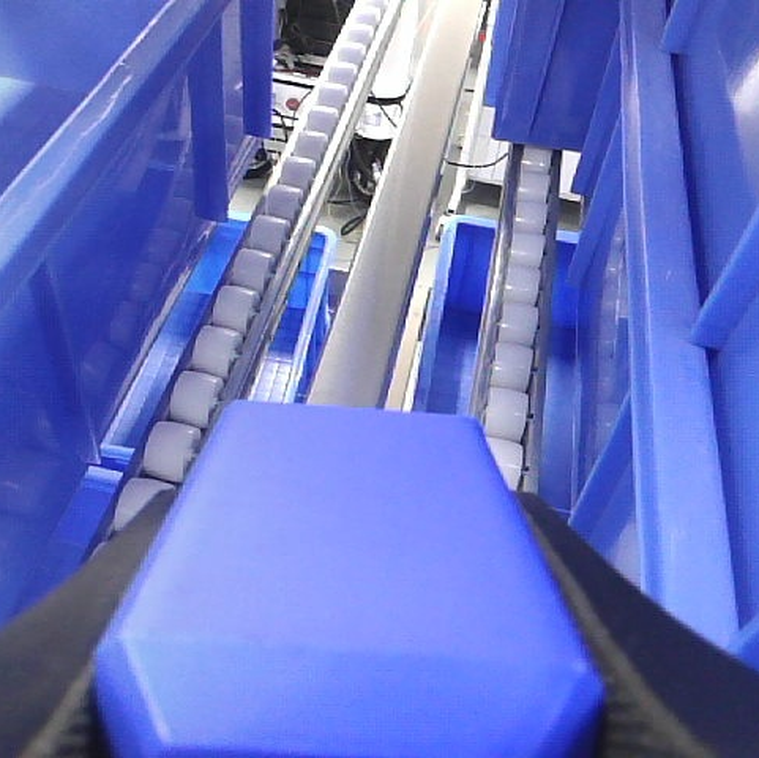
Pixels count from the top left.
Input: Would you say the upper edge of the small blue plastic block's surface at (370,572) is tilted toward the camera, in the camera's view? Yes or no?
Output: No.
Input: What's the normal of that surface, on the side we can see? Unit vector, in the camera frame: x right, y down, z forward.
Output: [0.08, -0.93, -0.35]
